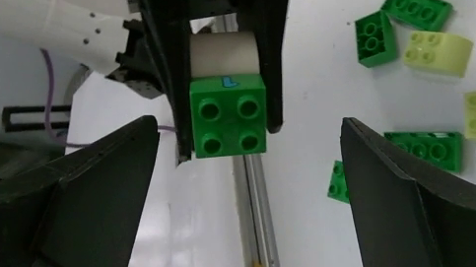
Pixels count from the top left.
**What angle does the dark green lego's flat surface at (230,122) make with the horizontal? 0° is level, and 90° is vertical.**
64 degrees

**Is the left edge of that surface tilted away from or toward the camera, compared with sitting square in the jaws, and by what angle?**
Toward the camera by 9 degrees

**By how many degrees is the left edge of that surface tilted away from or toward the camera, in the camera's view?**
Toward the camera by 4 degrees

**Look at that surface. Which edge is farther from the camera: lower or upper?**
The lower edge

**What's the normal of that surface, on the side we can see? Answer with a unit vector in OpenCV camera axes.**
[0.09, 0.34, -0.93]

